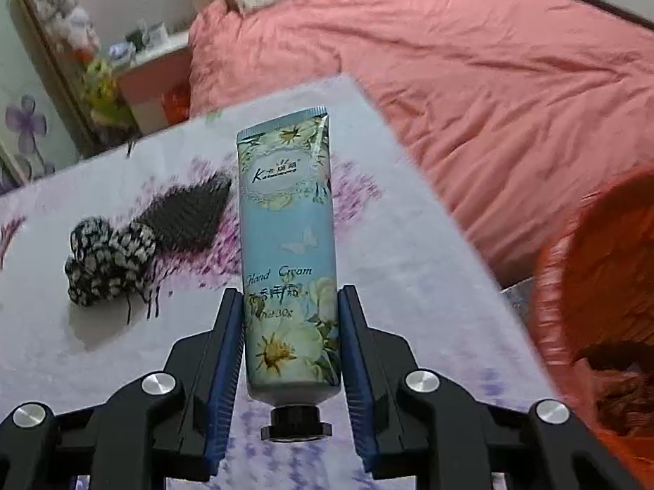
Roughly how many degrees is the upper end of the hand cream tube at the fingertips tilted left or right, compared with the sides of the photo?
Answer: 2 degrees left
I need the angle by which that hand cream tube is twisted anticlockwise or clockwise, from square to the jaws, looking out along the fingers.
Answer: 3 degrees anticlockwise
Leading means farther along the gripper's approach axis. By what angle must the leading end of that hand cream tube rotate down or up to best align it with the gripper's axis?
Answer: turn it 46 degrees down
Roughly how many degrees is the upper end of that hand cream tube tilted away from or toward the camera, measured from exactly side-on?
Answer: 22 degrees away from the camera
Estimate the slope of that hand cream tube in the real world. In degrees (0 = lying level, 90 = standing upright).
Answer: 22 degrees
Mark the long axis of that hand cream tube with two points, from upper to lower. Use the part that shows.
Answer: [284, 107] and [296, 440]
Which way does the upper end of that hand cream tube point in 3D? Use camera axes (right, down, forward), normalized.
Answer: [-0.07, -0.92, 0.38]
